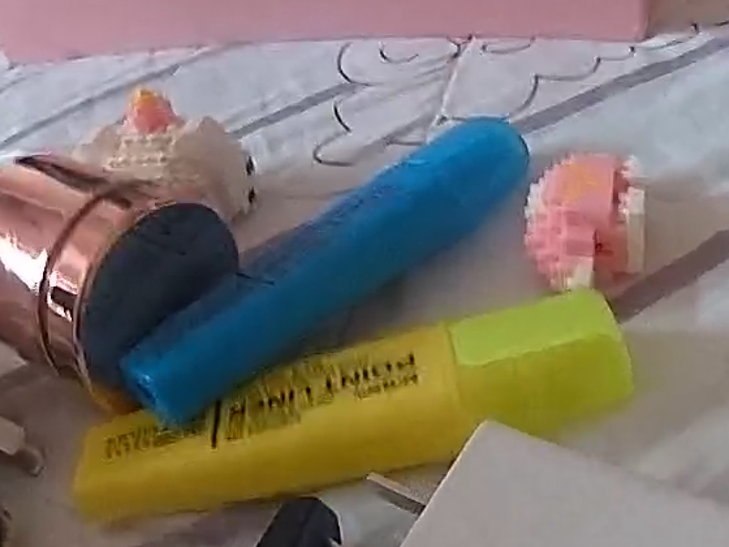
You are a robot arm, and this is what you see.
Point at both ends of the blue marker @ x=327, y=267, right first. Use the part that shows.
x=522, y=137 and x=139, y=405

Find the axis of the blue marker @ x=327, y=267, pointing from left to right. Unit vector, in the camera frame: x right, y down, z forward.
x=0.72, y=-0.51, z=0.47

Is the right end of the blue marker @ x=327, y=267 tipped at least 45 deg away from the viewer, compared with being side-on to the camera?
no

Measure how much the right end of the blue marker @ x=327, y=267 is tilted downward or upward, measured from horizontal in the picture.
35 deg up

